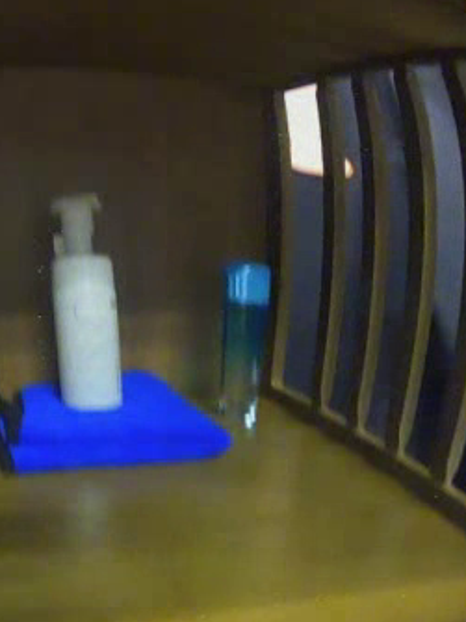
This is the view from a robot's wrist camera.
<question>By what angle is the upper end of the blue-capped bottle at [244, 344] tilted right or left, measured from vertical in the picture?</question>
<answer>right by 5 degrees</answer>
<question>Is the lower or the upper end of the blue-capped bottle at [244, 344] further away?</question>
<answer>the lower end</answer>
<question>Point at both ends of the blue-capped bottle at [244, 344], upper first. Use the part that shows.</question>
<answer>[250, 261] and [234, 427]</answer>
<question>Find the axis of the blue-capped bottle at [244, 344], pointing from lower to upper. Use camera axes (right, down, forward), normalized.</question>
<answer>x=0.09, y=-0.98, z=-0.16</answer>
